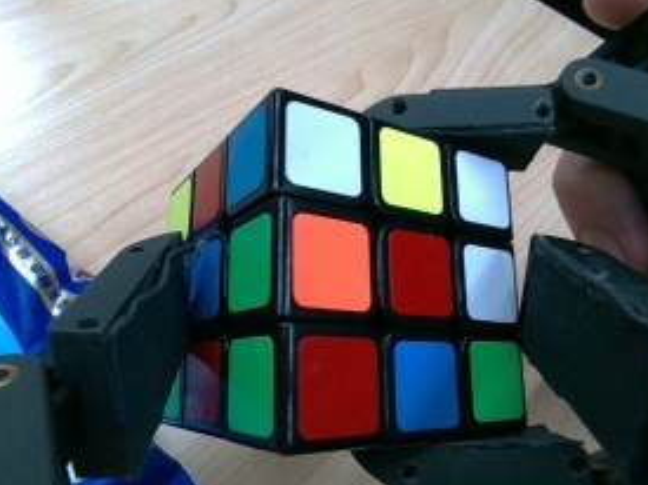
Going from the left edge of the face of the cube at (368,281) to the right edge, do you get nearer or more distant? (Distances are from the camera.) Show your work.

Normal (right, down, forward): x=0.50, y=-0.23, z=-0.84
Result: More distant

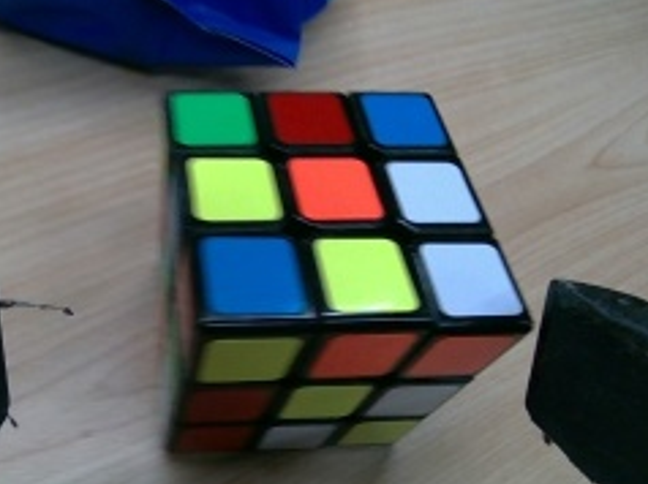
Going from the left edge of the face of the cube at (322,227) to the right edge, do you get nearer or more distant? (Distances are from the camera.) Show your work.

Normal (right, down, forward): x=0.24, y=-0.63, z=-0.74
Result: More distant

